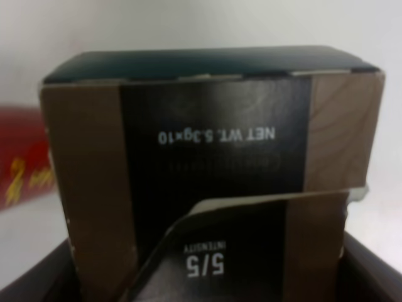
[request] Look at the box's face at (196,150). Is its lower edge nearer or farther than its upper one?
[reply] farther
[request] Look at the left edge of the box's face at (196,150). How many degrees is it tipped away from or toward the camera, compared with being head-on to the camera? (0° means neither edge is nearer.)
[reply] toward by 5°
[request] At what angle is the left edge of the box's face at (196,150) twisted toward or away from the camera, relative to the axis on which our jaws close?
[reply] toward by 4°
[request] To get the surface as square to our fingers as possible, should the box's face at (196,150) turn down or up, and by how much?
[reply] turn it down by 2°
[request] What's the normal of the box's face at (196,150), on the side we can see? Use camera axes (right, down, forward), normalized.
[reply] x=0.09, y=0.36, z=-0.93
